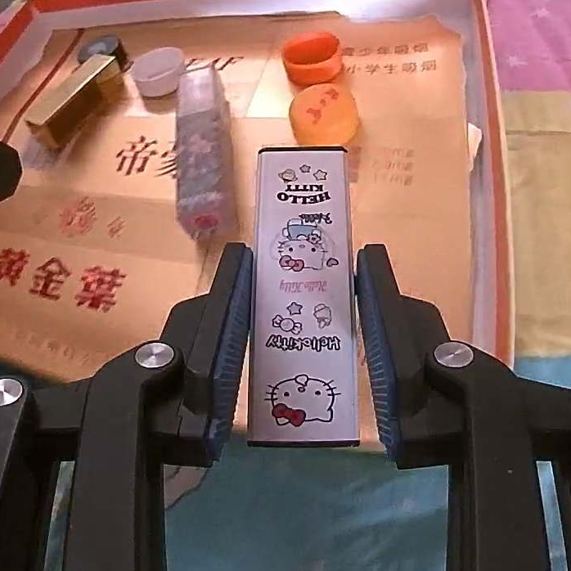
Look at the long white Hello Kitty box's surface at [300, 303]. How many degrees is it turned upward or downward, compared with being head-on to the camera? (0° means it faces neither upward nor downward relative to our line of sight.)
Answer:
Up by 16 degrees
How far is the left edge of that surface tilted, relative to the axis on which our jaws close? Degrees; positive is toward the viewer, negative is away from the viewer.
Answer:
-3
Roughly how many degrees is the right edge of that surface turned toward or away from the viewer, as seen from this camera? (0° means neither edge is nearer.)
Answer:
Toward by 4 degrees
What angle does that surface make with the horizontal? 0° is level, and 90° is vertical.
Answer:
8 degrees
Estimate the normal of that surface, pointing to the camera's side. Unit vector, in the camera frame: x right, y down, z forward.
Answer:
(-0.09, -0.31, -0.95)
